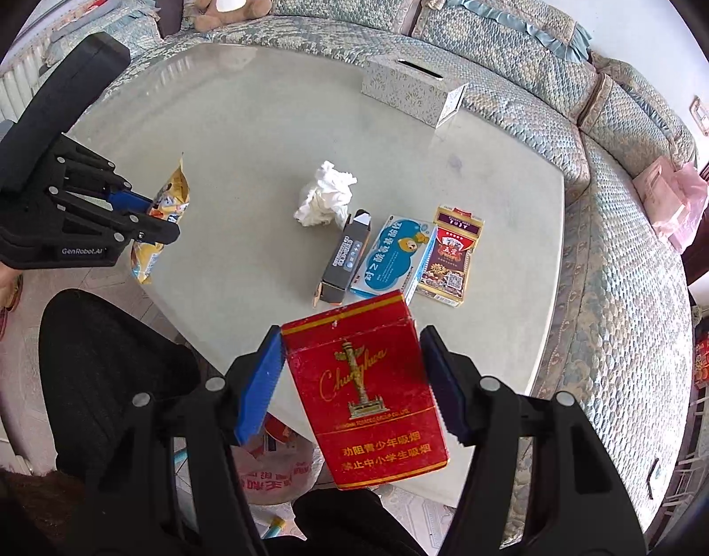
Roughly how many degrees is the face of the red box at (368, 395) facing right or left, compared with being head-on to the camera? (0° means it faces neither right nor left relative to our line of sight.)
left by 3 degrees

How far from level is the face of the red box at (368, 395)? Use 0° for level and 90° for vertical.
20 degrees

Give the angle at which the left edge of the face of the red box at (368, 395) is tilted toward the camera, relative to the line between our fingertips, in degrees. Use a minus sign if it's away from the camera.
-6

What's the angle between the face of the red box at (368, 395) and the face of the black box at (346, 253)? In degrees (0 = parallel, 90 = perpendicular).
21 degrees

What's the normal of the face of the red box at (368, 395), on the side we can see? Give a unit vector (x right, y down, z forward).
x=-0.11, y=-0.13, z=-0.99

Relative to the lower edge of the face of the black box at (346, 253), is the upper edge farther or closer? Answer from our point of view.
farther

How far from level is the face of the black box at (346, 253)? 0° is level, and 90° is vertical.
3 degrees

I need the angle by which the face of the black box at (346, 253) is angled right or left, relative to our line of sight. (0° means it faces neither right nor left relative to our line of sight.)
right by 8 degrees

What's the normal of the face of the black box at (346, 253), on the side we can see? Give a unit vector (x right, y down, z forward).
x=0.14, y=-0.38, z=-0.91

